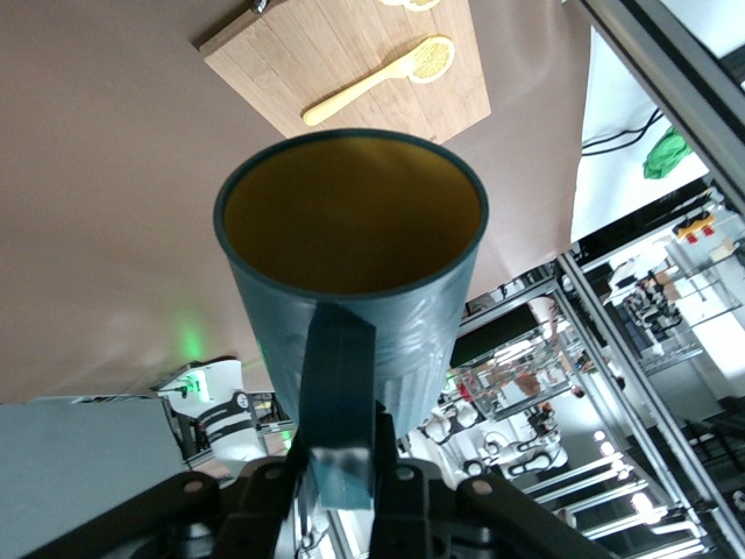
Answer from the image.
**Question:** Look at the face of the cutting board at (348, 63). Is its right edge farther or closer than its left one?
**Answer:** Farther

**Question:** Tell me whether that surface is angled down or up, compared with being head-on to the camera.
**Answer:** Down

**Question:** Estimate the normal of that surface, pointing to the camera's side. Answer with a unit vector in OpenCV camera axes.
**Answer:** (0.38, 0.86, -0.34)

